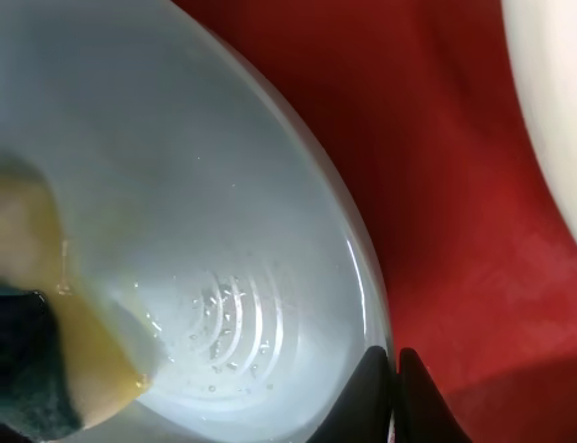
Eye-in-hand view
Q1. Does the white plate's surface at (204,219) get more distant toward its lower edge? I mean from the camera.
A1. yep

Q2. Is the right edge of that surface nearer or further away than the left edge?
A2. nearer

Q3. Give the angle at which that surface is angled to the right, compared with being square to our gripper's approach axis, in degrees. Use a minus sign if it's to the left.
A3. -16

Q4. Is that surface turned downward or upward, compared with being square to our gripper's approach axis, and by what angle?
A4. 2° up

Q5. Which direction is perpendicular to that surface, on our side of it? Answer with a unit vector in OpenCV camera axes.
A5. (-0.49, 0.36, -0.79)

